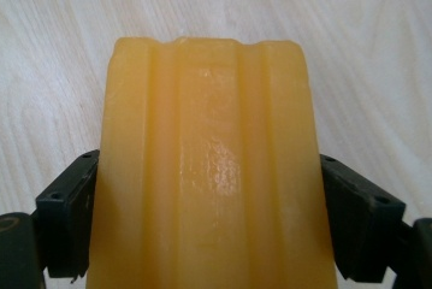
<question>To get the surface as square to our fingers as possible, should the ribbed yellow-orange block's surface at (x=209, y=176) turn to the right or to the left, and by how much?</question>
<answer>0 degrees</answer>
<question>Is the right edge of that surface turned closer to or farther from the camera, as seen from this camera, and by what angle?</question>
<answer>farther by 8 degrees</answer>
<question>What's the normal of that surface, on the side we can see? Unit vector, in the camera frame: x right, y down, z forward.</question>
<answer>(0.15, -0.23, -0.96)</answer>
